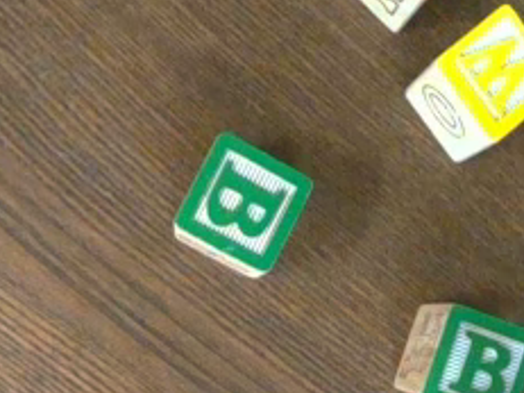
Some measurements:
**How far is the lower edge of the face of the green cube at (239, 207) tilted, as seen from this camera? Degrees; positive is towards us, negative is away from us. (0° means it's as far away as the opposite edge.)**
6

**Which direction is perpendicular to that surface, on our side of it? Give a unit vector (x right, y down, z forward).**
[0.08, -0.12, -0.99]

